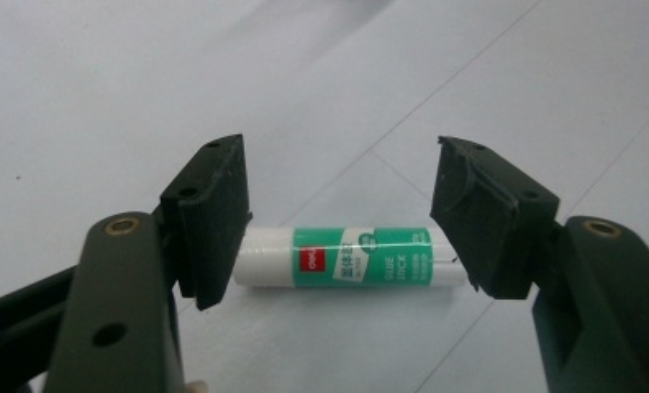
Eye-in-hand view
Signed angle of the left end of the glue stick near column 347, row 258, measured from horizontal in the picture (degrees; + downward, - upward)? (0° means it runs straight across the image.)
-1

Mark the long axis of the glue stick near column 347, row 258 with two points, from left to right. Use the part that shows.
column 234, row 256 and column 465, row 258

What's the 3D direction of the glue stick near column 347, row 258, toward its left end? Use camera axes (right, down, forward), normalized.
x=-1.00, y=0.00, z=0.05

